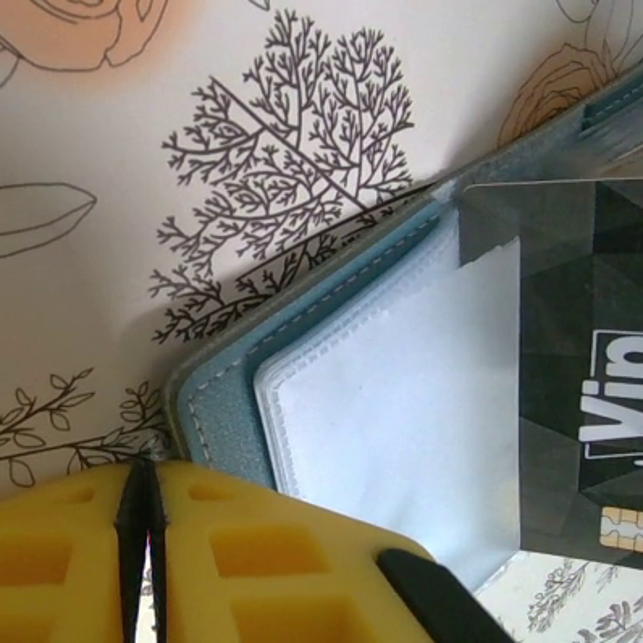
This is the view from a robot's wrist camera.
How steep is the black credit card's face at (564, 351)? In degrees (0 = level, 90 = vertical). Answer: 63°
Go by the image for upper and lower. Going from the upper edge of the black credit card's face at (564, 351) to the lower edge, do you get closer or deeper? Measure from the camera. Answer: deeper
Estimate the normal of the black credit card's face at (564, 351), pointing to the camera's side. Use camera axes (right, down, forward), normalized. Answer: (-0.32, 0.50, -0.81)
